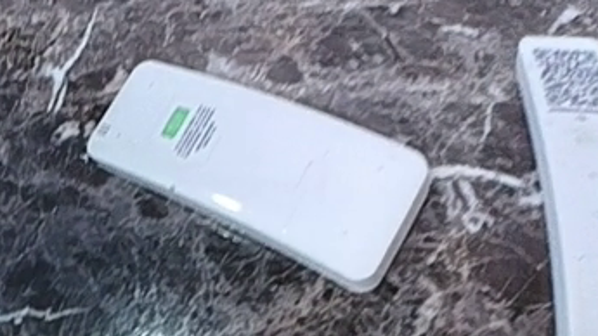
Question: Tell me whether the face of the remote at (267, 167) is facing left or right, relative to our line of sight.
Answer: left

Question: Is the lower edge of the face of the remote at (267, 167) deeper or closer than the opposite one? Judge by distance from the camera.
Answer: closer

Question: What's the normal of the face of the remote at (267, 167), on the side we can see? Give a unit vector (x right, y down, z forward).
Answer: (-0.20, -0.48, -0.85)

